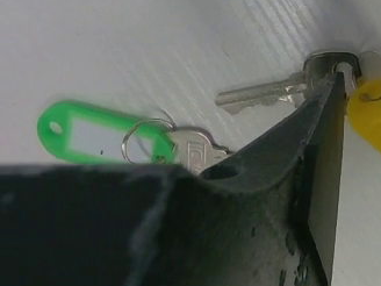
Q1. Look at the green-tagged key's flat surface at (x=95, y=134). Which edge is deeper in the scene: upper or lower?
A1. Lower

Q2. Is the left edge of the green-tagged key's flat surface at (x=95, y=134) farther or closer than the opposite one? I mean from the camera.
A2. Farther

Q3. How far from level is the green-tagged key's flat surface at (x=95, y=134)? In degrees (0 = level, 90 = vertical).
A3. 2°

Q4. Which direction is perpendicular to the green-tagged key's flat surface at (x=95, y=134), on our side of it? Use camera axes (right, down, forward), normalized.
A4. (-0.37, 0.42, -0.83)

